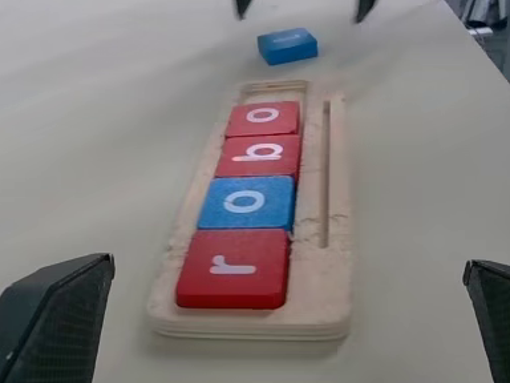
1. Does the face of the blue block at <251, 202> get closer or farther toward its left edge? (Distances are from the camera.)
farther
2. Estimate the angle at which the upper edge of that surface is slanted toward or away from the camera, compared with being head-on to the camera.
away from the camera by 56 deg
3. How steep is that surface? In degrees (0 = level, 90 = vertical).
2 deg
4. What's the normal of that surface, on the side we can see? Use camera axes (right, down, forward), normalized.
(-0.14, -0.83, -0.53)
